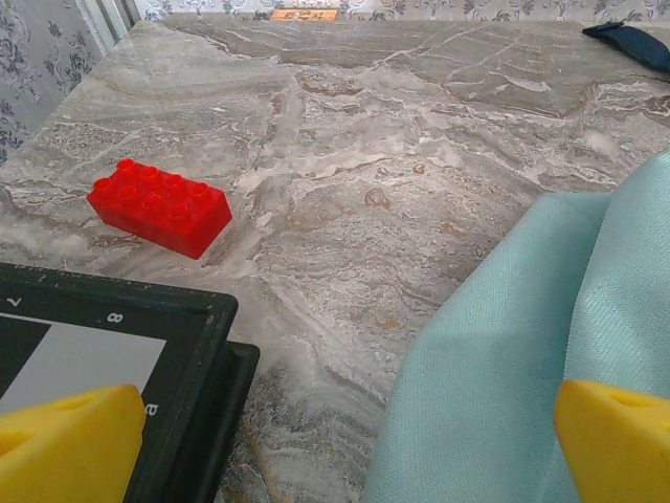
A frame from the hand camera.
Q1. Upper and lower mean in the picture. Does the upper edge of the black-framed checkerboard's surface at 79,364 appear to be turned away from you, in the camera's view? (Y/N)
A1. Y

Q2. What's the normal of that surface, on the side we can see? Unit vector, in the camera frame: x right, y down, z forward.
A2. x=-0.05, y=-0.61, z=-0.79

